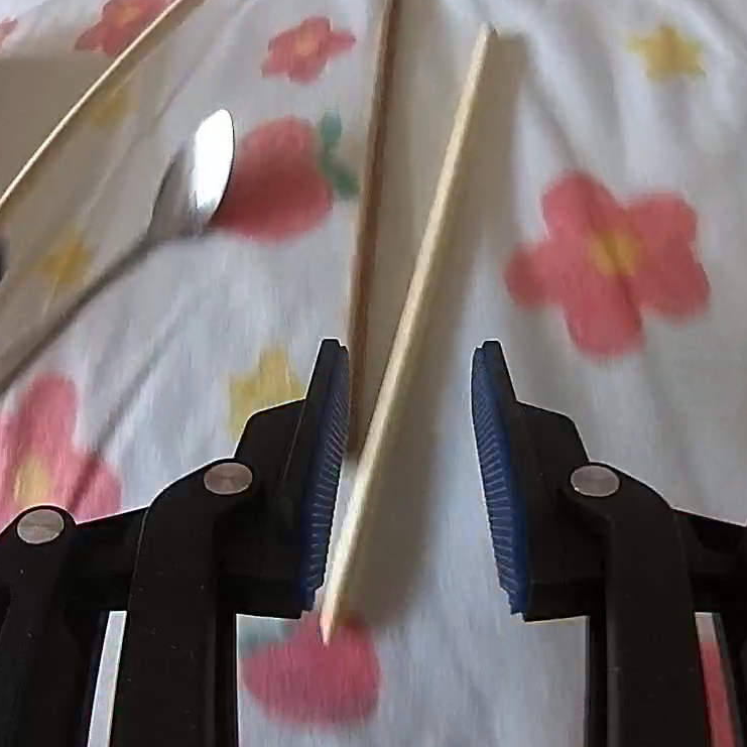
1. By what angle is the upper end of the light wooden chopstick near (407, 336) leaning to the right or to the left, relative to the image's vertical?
right by 15°
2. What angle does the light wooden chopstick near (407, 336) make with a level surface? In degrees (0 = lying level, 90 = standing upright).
1°
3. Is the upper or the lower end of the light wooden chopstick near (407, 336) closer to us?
lower
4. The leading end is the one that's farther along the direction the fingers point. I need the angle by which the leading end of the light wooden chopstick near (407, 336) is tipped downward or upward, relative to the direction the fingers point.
up by 43°
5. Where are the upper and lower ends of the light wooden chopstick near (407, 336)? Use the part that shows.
(488, 26) and (321, 640)
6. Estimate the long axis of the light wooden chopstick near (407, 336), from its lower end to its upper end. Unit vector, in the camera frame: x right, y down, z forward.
(0.27, -0.92, 0.27)
